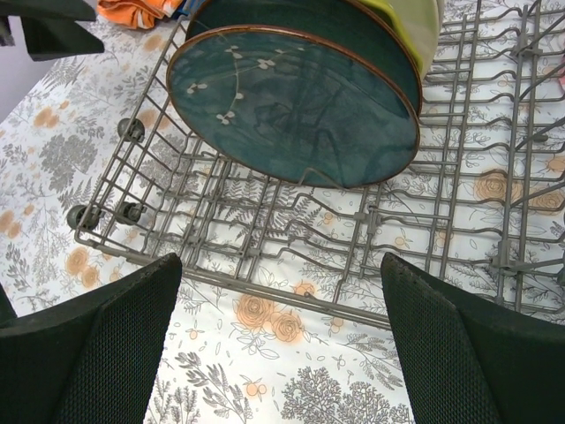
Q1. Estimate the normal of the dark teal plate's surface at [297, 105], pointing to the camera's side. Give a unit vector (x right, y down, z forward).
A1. x=-0.25, y=0.91, z=-0.34

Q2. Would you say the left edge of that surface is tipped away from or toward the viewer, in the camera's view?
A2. away

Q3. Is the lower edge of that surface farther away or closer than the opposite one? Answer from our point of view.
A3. farther away

